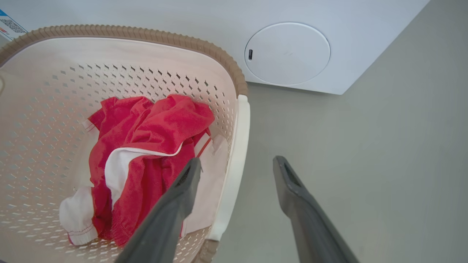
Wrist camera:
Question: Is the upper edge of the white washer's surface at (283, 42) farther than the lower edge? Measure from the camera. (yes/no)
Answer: no

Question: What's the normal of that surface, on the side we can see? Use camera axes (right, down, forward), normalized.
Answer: [-0.18, 0.94, -0.29]

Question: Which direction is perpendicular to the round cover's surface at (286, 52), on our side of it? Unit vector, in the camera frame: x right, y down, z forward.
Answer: [-0.17, 0.94, -0.29]

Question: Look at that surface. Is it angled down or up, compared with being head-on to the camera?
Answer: down

